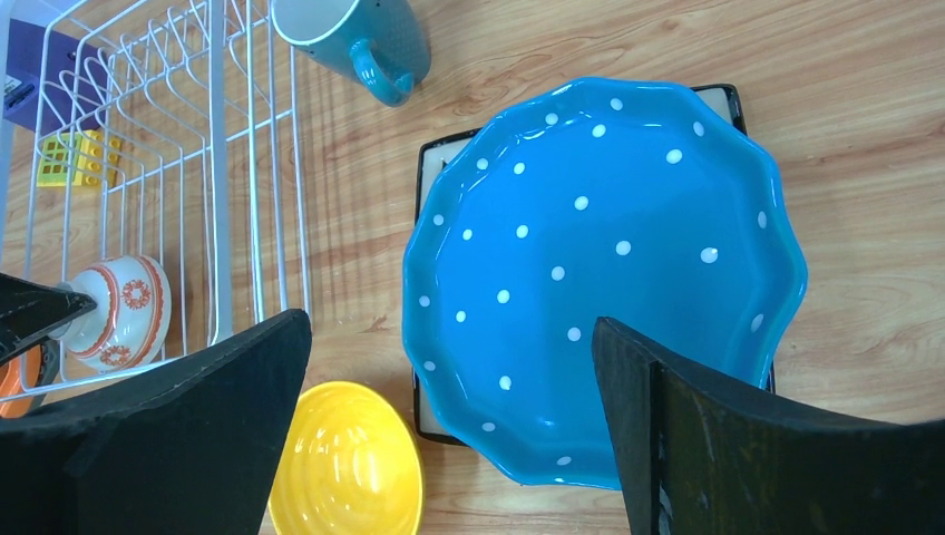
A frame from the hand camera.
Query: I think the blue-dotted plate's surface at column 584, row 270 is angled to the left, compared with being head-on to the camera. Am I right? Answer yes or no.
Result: Yes.
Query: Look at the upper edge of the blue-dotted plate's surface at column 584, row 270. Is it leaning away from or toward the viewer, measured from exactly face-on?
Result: Away.
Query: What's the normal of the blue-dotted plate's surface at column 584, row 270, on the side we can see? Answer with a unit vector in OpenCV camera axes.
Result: [-0.57, -0.22, -0.79]
